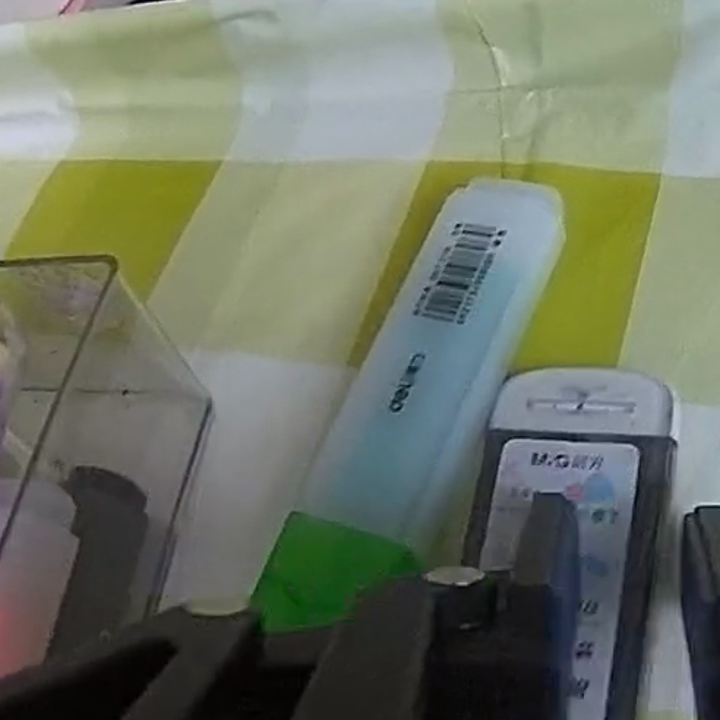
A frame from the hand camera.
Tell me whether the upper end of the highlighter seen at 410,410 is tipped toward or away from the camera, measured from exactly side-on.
Away from the camera.
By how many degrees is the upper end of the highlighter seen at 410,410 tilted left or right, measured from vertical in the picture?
27° right.
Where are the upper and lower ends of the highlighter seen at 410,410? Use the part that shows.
531,178 and 294,642
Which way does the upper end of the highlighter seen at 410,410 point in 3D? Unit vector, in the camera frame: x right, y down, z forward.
(0.44, -0.78, 0.45)
